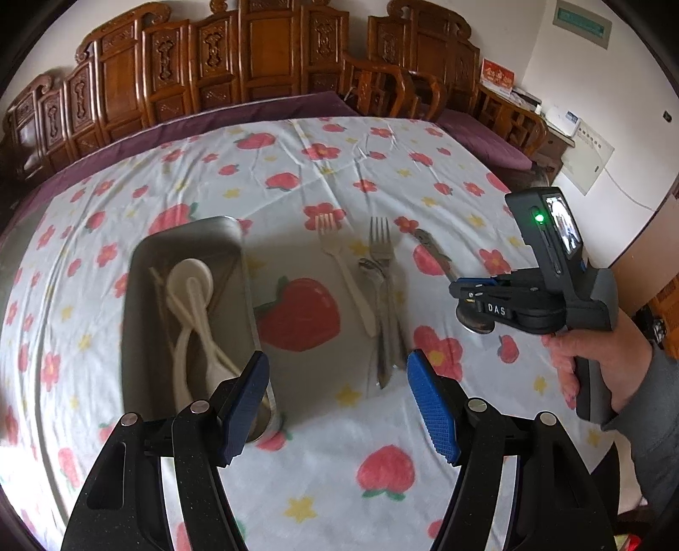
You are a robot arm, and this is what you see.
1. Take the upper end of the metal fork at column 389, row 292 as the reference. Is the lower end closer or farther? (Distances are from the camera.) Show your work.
Ends: lower column 398, row 369; upper column 376, row 216
Axis, upper to lower (right, down, forward): x=0.02, y=0.82, z=-0.58
Result: Closer.
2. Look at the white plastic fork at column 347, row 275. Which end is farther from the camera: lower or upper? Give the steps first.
Ends: lower column 376, row 336; upper column 317, row 215
Axis, upper to lower (right, down, forward): x=0.37, y=0.78, z=-0.51
Result: Upper.
